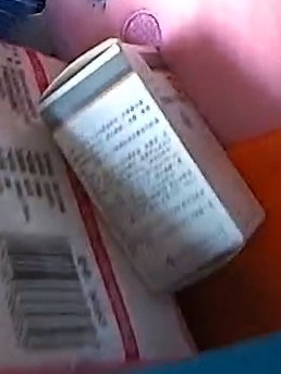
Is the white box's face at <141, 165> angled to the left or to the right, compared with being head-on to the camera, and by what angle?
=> to the left by 21 deg
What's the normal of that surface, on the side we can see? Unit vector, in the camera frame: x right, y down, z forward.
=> x=-0.35, y=0.14, z=-0.93
